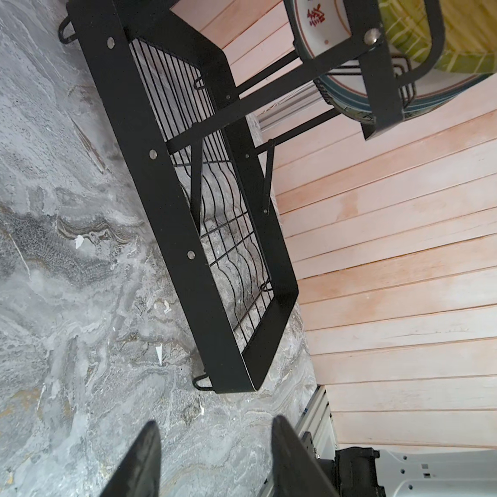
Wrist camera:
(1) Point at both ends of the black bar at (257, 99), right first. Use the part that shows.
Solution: (368, 38) and (167, 149)
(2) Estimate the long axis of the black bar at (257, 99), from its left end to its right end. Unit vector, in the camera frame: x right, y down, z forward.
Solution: [0.89, -0.23, -0.38]
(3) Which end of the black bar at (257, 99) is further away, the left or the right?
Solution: Left
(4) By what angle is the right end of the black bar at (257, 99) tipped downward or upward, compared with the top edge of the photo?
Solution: 29 degrees up
